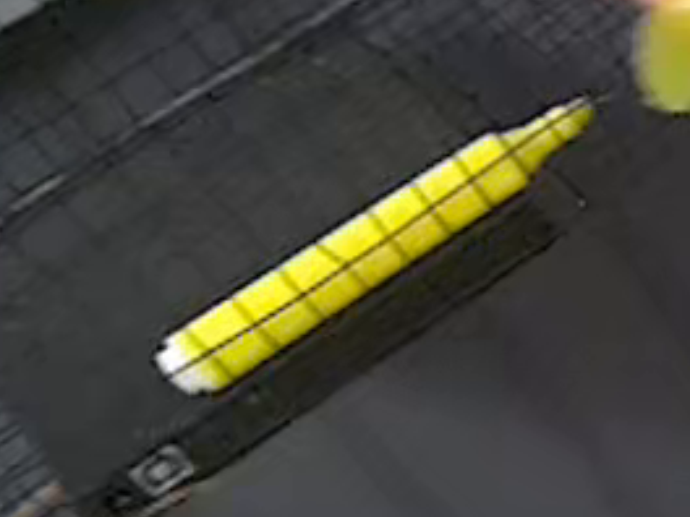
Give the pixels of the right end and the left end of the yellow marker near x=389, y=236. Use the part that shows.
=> x=592, y=103 and x=169, y=380
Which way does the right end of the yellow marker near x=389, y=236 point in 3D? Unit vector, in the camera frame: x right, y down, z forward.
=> [0.81, -0.59, 0.05]
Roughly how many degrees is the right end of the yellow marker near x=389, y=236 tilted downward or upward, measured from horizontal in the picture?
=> Up by 33°
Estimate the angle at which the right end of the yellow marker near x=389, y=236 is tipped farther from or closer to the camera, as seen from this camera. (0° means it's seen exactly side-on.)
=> Farther by 4°
